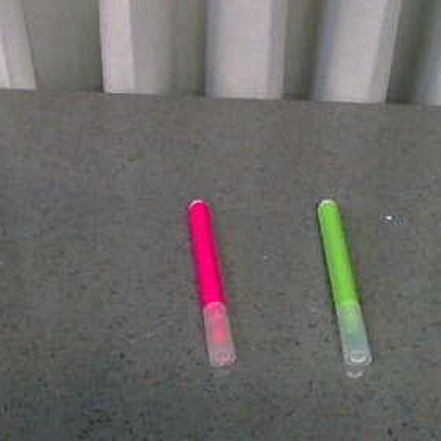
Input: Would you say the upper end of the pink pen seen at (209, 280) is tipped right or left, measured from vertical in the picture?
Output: Left.
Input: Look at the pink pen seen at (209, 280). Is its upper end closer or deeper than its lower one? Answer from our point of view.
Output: Deeper.
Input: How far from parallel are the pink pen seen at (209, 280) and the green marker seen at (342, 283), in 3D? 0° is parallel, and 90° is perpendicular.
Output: 8 degrees.
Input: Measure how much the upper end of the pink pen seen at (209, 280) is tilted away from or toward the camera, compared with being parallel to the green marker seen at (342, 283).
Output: 0 degrees.
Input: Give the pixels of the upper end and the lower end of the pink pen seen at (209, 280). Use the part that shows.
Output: (195, 200) and (223, 366)
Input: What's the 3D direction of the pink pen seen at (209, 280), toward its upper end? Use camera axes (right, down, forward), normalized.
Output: (-0.14, -0.70, 0.70)
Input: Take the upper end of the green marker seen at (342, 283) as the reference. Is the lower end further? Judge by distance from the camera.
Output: No.
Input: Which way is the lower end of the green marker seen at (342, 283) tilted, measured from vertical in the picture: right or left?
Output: Right.
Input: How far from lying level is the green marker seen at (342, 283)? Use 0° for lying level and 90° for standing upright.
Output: 3 degrees.
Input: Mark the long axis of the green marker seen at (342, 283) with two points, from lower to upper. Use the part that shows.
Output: (360, 375) and (325, 200)
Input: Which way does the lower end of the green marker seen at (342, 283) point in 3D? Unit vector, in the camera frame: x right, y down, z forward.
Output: (0.00, 0.72, -0.70)
